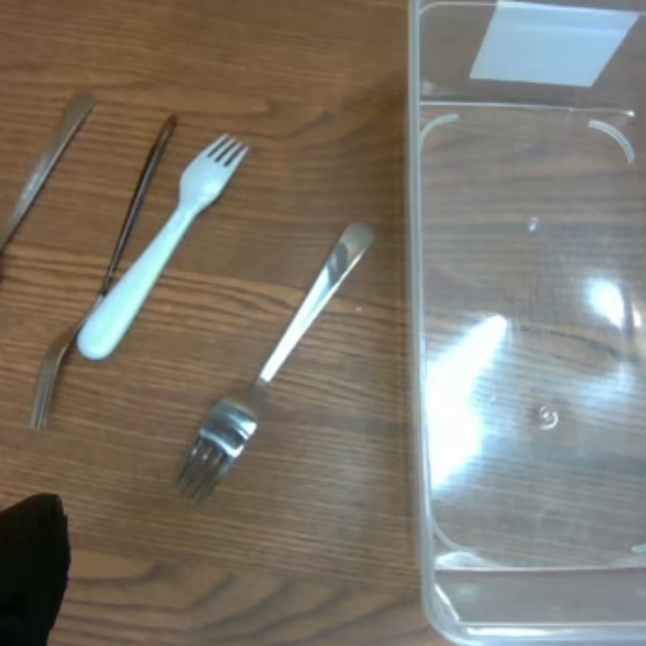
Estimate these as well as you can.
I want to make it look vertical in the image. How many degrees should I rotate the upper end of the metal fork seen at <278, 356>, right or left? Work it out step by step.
Ends: upper <366, 225>; lower <183, 496>
Result: Turn it 34 degrees left.
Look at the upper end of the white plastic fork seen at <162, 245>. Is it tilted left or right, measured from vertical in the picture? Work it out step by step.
Ends: upper <236, 138>; lower <85, 356>
Result: Right.
